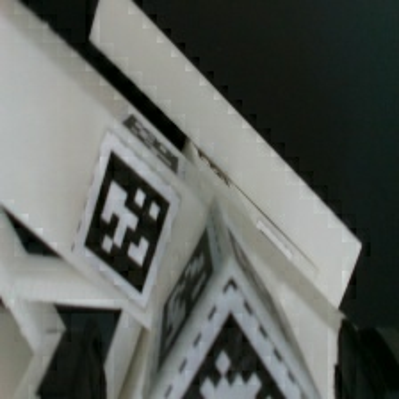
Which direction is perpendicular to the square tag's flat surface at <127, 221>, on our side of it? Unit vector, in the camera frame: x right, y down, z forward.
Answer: (0.09, 0.22, -0.97)
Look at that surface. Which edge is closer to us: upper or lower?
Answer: Upper.
